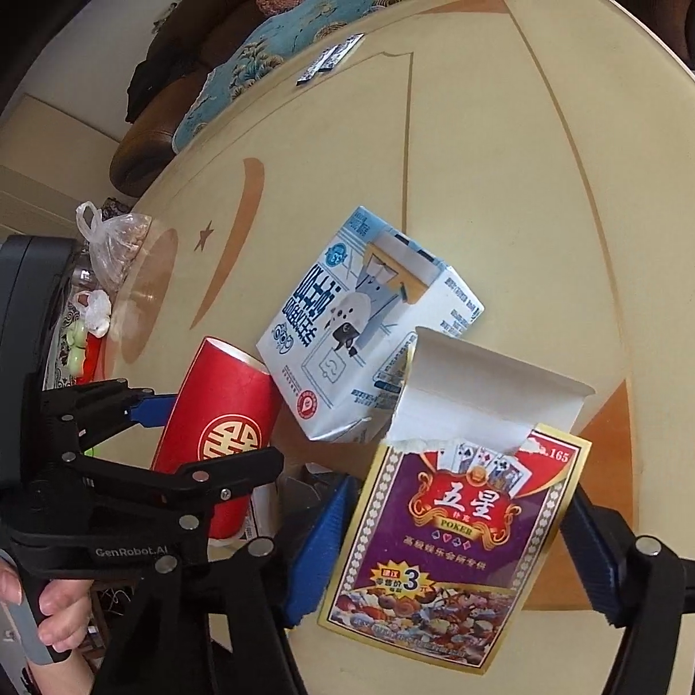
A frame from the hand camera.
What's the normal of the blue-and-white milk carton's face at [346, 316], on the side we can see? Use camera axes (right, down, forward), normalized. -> x=-0.63, y=-0.27, z=-0.73
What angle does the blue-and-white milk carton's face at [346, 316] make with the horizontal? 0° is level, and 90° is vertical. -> 3 degrees
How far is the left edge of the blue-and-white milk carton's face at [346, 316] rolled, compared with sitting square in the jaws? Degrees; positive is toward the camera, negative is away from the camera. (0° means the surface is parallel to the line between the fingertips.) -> -23
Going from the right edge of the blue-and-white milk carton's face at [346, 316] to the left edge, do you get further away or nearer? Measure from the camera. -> Further away
